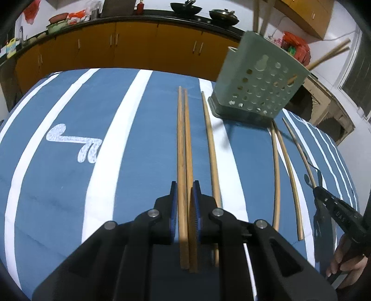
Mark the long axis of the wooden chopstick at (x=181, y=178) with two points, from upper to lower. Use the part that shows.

(x=179, y=86) and (x=184, y=269)

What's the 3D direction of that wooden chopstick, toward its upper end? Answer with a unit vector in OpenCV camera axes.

(-0.04, -0.78, 0.63)

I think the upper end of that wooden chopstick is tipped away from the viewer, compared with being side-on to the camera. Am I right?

Yes

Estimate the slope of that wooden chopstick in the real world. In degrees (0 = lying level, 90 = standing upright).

2°

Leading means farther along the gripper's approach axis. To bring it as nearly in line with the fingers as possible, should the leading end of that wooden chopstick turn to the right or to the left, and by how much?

Turn it right by 2°

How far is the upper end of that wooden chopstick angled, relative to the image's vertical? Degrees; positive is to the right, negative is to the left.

-2

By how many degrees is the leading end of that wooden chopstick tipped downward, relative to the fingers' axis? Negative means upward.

-36

